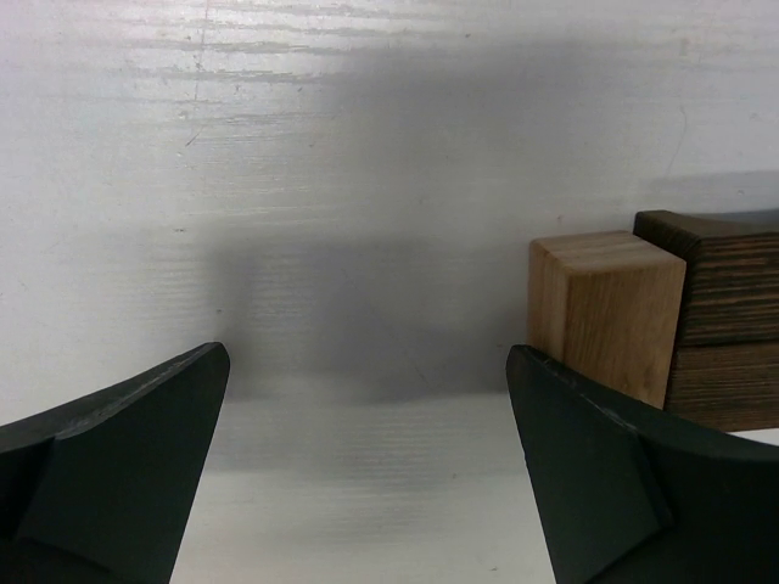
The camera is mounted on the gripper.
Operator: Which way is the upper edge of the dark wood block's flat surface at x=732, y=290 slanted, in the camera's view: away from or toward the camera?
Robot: Toward
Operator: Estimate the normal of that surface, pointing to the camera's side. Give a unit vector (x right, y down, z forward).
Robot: x=0.06, y=0.35, z=-0.93
